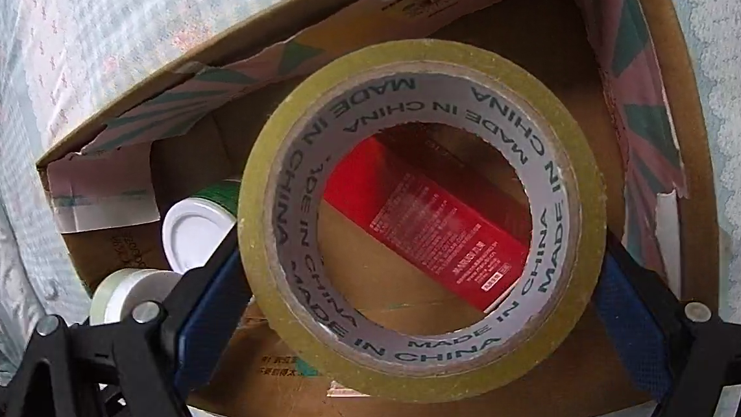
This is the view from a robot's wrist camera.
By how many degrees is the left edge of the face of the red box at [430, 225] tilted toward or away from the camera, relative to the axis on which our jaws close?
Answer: Away by 15 degrees.
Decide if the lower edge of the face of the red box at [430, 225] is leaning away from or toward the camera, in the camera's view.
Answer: Away.
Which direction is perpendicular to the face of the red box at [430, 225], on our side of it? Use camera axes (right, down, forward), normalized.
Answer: x=-0.37, y=0.40, z=-0.84
